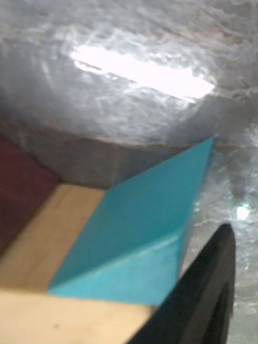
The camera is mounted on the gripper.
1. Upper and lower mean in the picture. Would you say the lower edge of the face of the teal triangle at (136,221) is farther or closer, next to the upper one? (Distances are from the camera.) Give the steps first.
Normal (right, down, forward): x=-0.65, y=-0.63, z=-0.42
Result: closer
